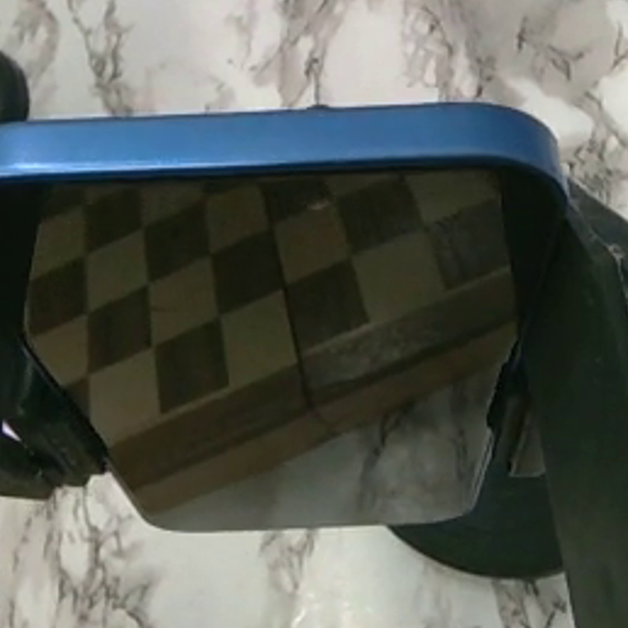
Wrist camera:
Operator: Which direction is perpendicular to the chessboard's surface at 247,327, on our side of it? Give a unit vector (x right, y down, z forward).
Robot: [0.02, 0.89, -0.45]
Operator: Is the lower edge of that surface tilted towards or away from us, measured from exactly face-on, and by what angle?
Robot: 64 degrees away.
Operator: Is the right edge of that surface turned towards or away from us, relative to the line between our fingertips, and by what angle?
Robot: 1 degree away.
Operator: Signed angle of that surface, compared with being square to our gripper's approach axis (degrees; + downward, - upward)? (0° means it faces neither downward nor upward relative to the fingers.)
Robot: -2
